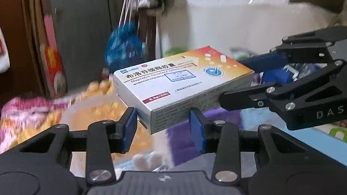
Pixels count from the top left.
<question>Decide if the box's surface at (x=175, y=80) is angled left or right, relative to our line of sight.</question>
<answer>right</answer>
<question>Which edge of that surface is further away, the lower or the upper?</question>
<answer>upper</answer>
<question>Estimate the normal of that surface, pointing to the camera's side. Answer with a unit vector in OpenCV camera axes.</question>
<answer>(0.11, -0.77, -0.63)</answer>
